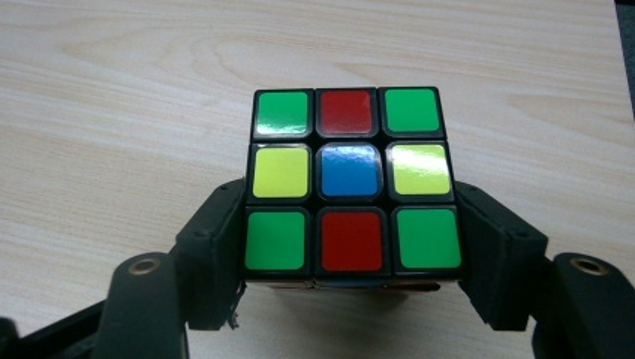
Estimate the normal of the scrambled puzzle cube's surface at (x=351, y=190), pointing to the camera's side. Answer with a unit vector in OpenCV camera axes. (-0.03, -0.38, -0.92)
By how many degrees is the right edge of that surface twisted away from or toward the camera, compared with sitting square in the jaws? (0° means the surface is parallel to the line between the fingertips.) 2 degrees toward.
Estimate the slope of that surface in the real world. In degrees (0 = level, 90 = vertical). 0 degrees.
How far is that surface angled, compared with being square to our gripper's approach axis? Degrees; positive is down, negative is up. -41
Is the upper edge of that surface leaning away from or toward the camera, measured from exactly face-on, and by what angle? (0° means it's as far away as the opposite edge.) 21 degrees away.
